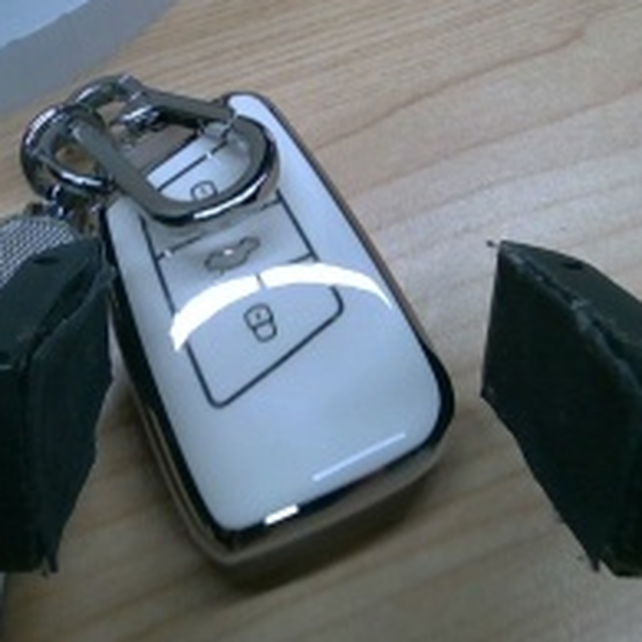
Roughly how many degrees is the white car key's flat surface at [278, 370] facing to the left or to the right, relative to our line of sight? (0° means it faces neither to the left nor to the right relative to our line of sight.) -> 0°.
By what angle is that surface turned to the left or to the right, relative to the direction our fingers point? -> 5° left.
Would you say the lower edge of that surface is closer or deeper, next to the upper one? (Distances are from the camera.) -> Closer.
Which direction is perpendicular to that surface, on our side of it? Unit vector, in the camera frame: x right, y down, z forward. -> x=0.06, y=-0.30, z=-0.95
